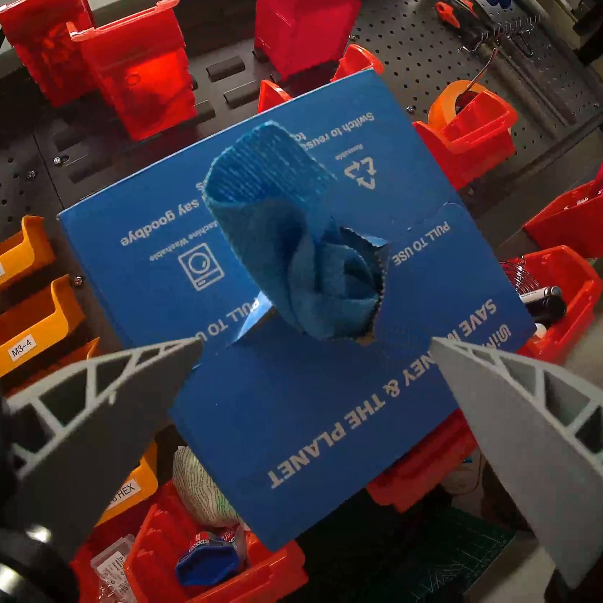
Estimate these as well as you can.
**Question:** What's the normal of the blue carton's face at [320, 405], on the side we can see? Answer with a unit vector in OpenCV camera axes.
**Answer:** x=0.19, y=-0.03, z=-0.98

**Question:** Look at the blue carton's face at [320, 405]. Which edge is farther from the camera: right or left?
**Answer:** right

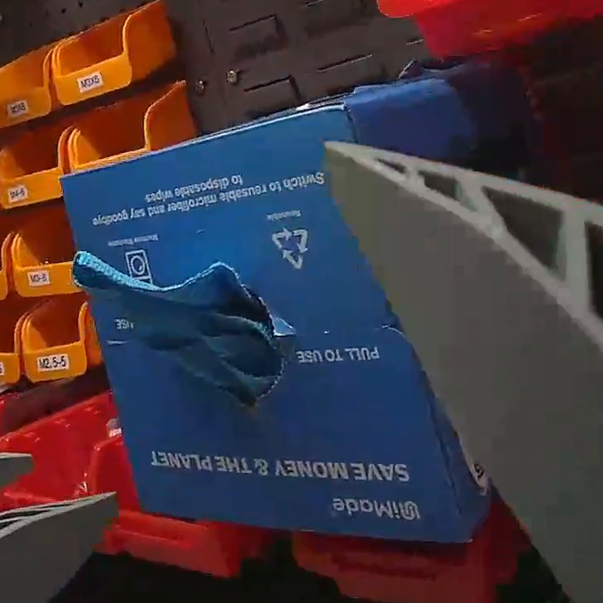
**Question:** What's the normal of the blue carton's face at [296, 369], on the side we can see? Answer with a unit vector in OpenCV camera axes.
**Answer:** x=-0.51, y=0.30, z=-0.80

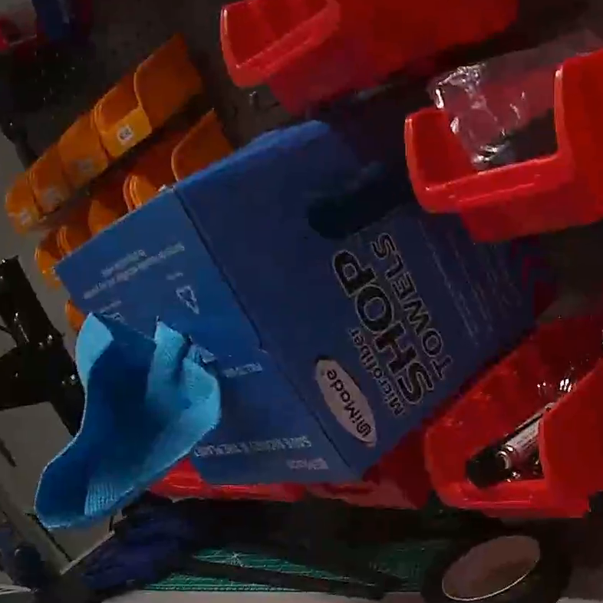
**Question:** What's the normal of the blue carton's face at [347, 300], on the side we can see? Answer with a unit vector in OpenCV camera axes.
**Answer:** x=0.55, y=-0.15, z=-0.82

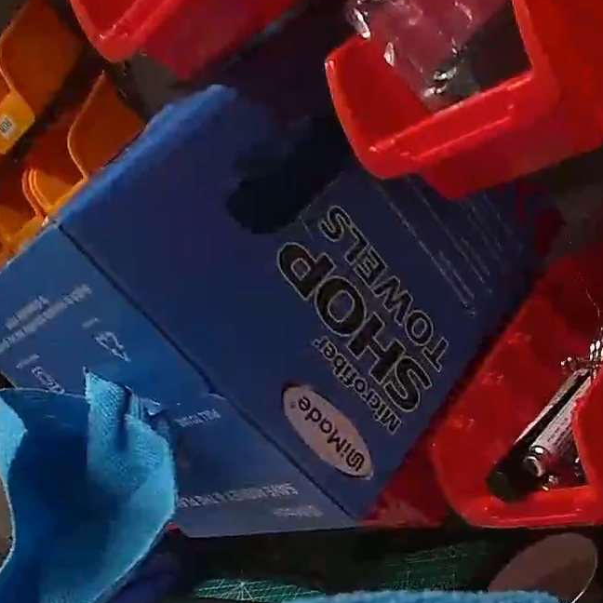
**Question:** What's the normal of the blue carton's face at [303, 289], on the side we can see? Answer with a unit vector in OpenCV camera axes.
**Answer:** x=0.52, y=-0.21, z=-0.83

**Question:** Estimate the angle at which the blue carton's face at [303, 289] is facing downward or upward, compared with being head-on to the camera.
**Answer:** 15° up

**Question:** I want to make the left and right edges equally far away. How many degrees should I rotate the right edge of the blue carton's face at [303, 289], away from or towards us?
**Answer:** turn it 33° towards us

